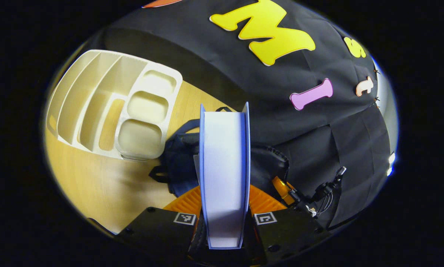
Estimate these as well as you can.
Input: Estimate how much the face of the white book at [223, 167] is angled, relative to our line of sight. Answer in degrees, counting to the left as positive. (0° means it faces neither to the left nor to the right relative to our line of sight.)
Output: -3
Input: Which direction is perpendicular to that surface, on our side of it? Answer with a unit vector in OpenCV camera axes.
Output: x=0.04, y=-0.13, z=-0.99
